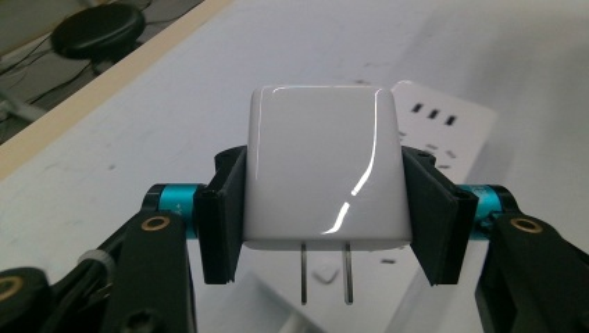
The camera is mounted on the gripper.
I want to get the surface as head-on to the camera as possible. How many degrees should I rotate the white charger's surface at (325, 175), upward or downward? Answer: turn it 16° down
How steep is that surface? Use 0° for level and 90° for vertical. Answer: 21°
